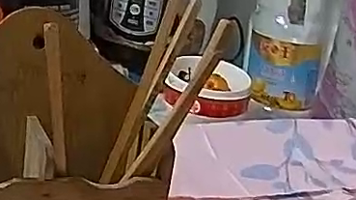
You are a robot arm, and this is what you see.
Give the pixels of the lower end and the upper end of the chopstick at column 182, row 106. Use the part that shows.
column 126, row 190 and column 232, row 20
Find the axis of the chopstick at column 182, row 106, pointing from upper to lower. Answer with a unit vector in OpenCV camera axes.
[-0.53, 0.79, 0.32]
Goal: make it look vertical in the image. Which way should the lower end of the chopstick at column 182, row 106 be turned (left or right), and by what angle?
Turn it 32° right.
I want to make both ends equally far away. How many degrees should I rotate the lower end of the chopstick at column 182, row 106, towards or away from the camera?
Turn it 19° towards the camera.
